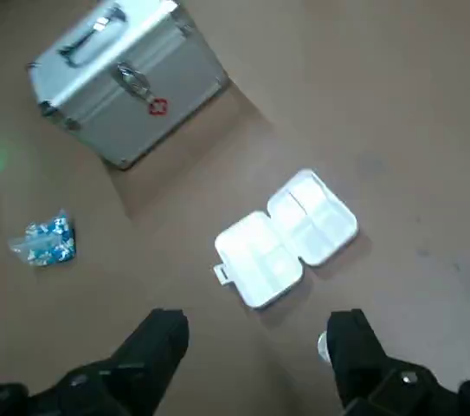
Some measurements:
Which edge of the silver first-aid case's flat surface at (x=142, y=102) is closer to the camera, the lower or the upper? upper
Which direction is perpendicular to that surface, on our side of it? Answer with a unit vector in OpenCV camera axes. x=0.45, y=0.64, z=-0.62
